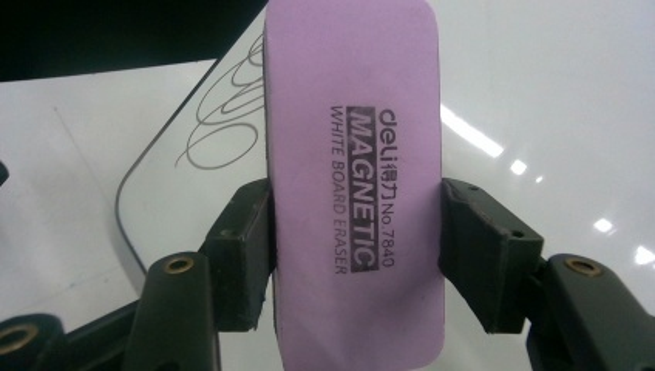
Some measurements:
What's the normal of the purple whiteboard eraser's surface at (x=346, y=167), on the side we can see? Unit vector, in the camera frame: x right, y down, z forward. (0.13, 0.08, -0.99)
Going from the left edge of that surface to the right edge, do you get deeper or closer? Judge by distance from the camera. Deeper.
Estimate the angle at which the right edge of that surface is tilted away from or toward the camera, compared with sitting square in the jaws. Away from the camera by 7 deg.
